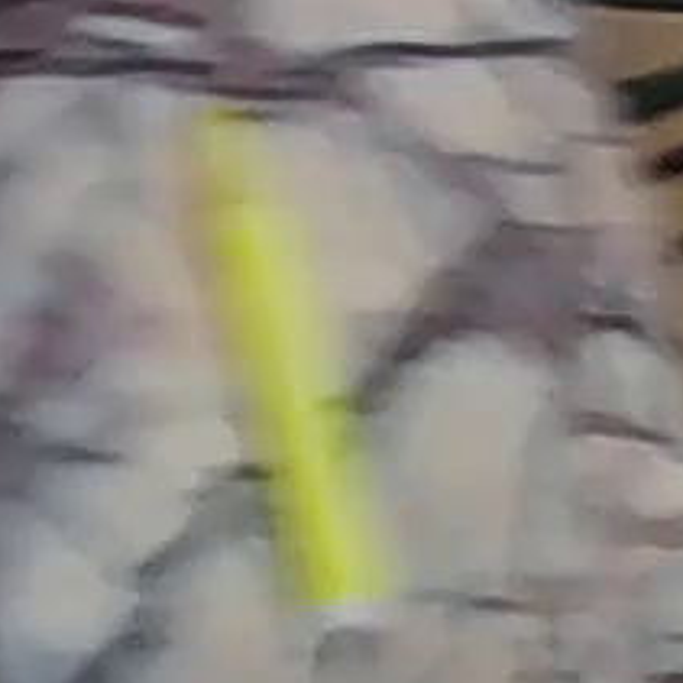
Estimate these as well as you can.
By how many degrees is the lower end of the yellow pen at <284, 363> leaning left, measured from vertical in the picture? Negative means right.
-15
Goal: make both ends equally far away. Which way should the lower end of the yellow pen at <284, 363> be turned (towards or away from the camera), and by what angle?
Turn it away from the camera by 6 deg
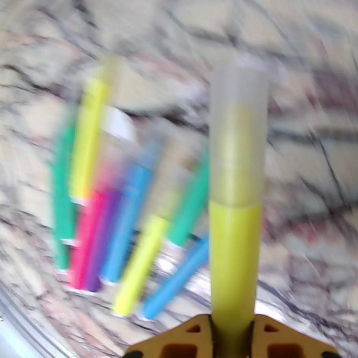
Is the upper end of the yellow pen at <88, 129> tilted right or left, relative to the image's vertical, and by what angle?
Right by 11 deg
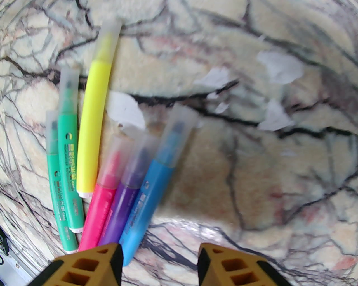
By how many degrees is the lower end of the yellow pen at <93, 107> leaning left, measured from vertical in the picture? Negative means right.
9
